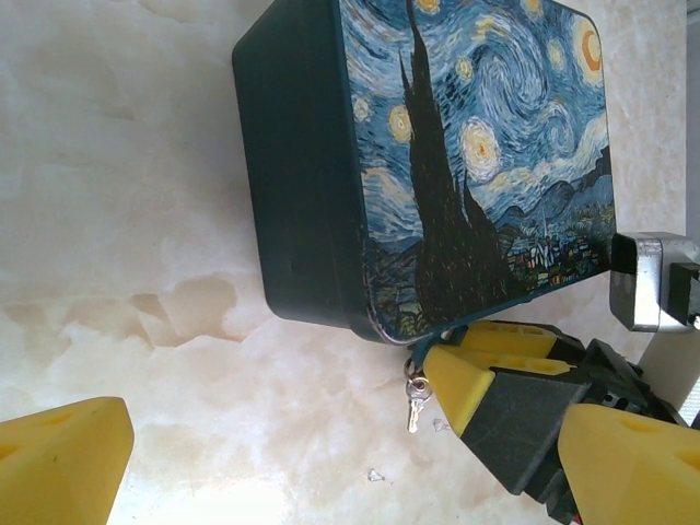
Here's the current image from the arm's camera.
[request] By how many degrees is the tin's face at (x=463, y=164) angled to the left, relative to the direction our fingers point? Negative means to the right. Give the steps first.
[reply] Normal (right, down, forward): (0.60, -0.02, -0.80)
Fingers: (-0.01, -0.43, 0.90)
Result: -40
